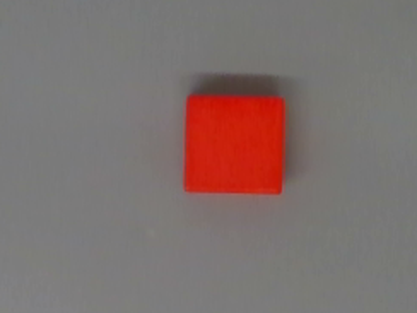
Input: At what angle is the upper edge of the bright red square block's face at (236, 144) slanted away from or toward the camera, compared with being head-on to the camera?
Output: 2 degrees away.
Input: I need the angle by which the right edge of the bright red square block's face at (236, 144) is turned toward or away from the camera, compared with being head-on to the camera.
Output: 4 degrees away.
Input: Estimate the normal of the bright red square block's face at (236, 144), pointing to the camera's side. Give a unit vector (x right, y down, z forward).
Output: [0.04, -0.03, -1.00]
